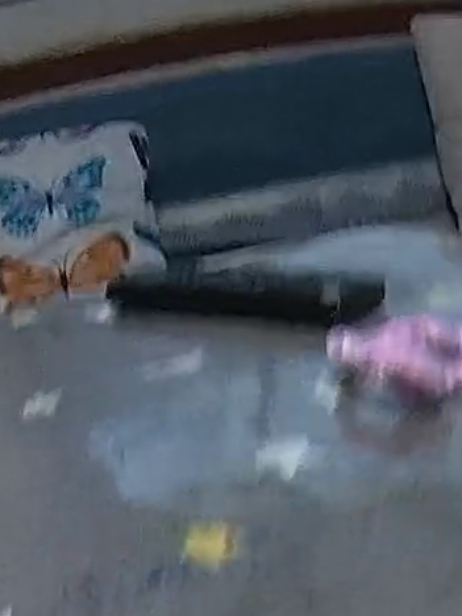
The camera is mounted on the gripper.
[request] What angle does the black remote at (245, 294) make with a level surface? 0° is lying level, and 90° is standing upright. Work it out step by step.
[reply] Ends: left (107, 289); right (384, 303)
Axis, right to left (right, down, forward): (-0.78, -0.06, 0.63)
Up: (-0.17, -0.94, -0.31)
Result: 1°
